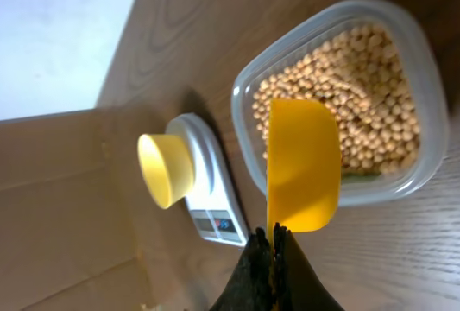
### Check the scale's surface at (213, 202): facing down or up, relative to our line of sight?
down

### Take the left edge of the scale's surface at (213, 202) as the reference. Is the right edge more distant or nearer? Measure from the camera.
nearer

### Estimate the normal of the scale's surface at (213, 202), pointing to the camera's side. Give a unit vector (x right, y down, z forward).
[-0.77, 0.35, -0.54]

